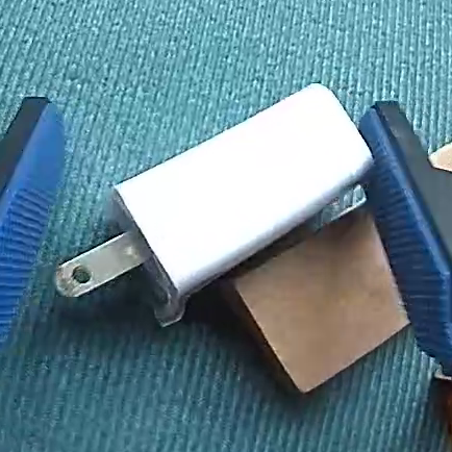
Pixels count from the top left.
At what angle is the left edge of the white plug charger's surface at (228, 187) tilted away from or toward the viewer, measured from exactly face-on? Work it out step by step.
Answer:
Normal (right, down, forward): x=0.08, y=-0.21, z=-0.97
Result: 5° toward the viewer
